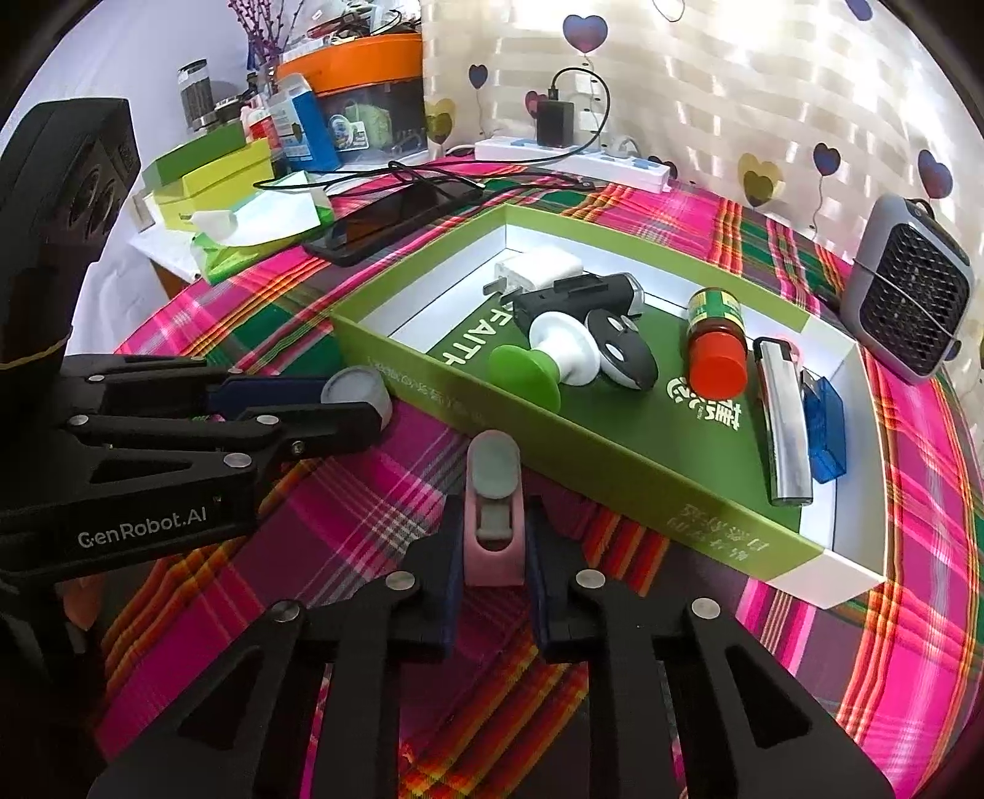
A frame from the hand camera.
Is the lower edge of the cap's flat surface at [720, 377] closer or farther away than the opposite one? Farther away.
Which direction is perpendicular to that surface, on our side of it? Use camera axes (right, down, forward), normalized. [-0.39, 0.70, -0.59]
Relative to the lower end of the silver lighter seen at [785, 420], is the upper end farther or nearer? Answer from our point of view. Farther.
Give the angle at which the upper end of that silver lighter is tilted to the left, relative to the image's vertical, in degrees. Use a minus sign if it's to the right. 7
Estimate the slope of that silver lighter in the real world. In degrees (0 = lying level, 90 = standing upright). 17 degrees.
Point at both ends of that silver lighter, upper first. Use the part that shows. [770, 335] and [791, 506]
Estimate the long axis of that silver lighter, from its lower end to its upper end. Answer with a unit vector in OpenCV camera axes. [0.15, -0.91, 0.38]
